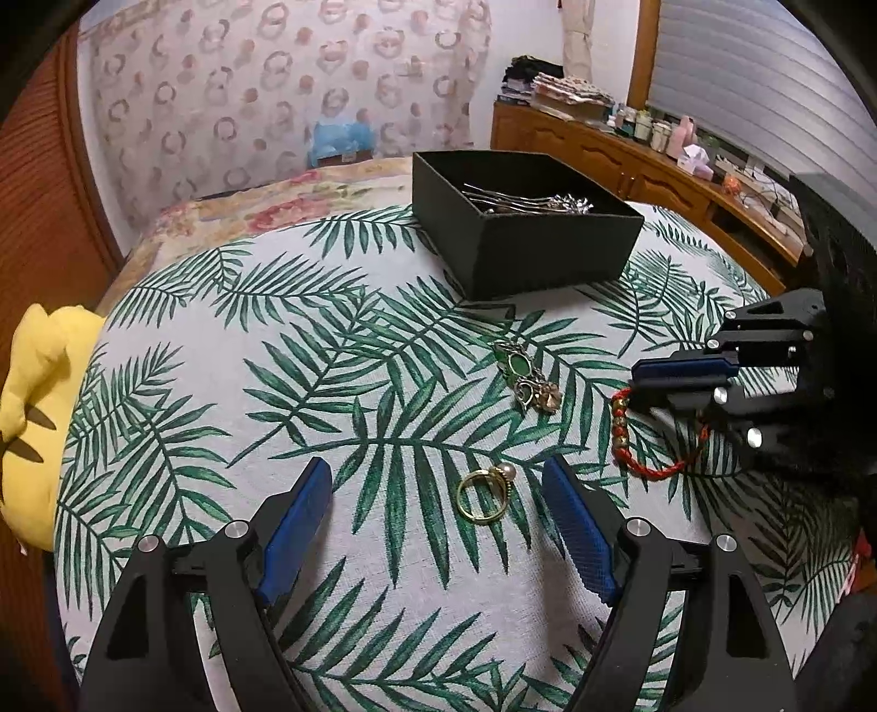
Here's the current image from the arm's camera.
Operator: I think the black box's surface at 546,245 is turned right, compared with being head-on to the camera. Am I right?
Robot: yes
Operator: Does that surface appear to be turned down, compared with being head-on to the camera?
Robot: yes
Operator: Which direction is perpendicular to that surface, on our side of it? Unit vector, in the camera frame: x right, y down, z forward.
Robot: [0.32, 0.75, -0.58]
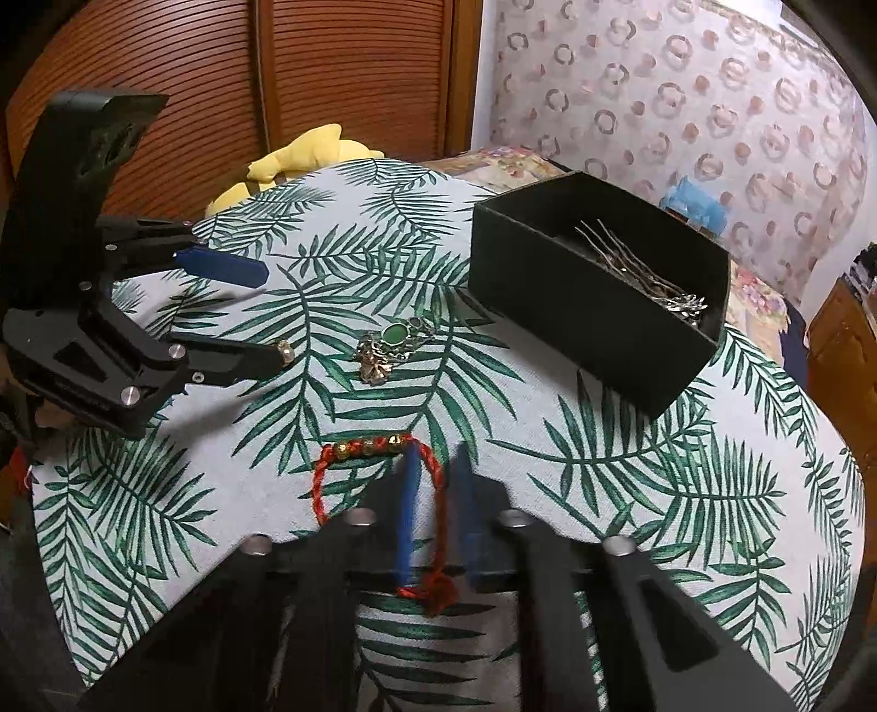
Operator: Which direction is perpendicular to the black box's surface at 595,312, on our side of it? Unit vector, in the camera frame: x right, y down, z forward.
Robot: [-0.70, 0.55, -0.45]
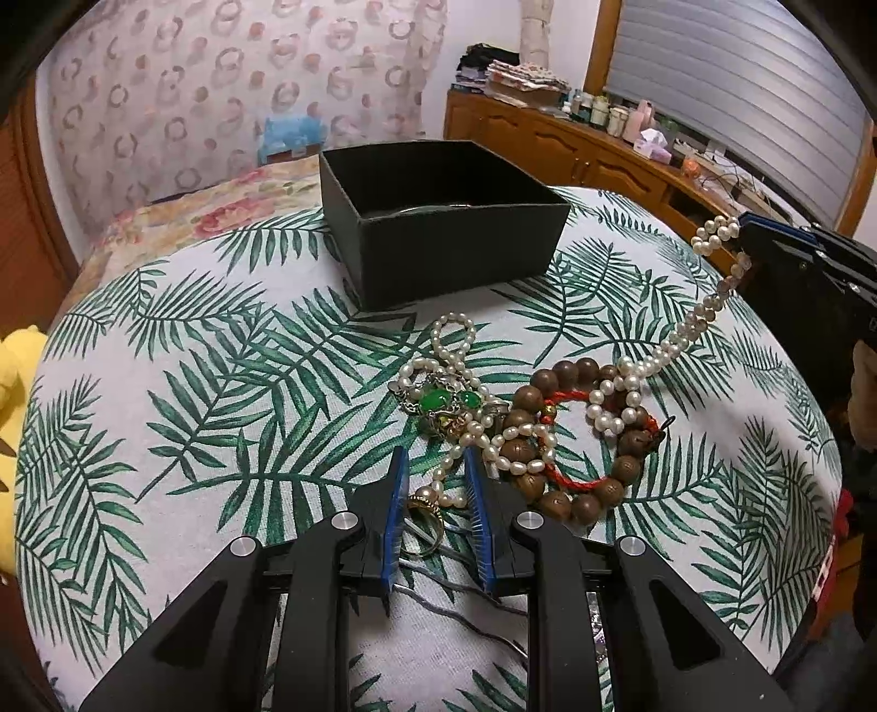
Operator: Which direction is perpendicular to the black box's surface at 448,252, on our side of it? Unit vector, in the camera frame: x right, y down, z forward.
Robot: [0.41, 0.75, -0.52]
